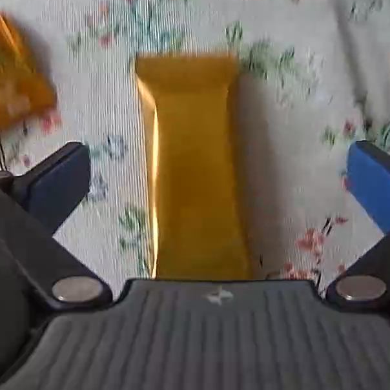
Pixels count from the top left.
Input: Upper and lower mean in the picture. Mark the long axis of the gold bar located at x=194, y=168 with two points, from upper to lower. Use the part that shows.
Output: x=186, y=53 and x=202, y=283
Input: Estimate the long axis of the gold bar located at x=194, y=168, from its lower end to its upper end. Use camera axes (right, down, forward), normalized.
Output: x=-0.06, y=-0.98, z=0.18
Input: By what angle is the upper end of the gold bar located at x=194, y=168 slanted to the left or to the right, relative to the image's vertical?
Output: 4 degrees left.
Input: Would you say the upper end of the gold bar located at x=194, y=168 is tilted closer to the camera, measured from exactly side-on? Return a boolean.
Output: False
